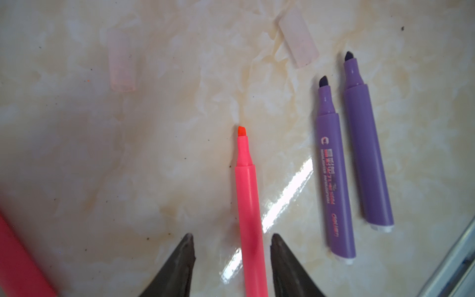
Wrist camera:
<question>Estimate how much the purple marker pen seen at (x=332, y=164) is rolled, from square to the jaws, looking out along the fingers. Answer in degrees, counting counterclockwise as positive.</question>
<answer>6</answer>
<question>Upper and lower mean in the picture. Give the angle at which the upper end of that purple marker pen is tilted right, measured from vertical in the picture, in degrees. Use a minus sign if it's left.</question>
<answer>-7</answer>
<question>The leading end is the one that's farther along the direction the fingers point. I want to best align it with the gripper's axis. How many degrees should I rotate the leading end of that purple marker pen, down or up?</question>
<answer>Turn it down by 61°.</answer>
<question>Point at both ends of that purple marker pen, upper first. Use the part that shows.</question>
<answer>(x=321, y=77) and (x=343, y=263)</answer>
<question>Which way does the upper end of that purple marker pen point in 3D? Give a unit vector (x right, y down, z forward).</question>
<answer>[-0.10, -0.99, 0.04]</answer>
